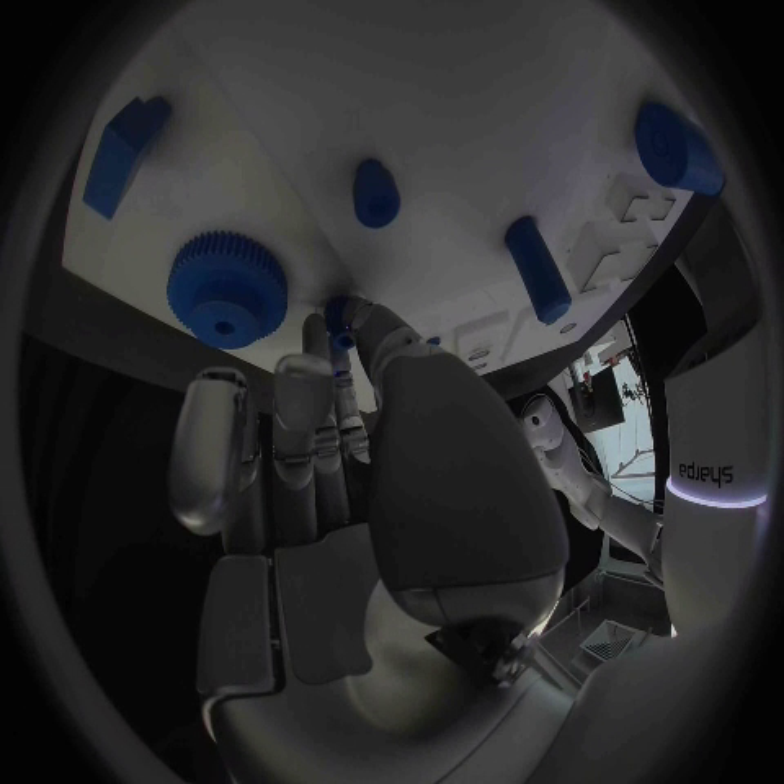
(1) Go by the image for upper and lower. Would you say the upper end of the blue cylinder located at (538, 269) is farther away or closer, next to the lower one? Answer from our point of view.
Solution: farther away
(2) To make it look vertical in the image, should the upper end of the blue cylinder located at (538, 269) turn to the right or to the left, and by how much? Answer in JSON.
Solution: {"turn": "right", "degrees": 25}
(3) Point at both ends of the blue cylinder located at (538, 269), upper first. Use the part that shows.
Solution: (514, 221) and (559, 319)
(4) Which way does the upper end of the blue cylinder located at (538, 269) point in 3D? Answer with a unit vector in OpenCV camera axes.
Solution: x=-0.24, y=-0.94, z=0.24
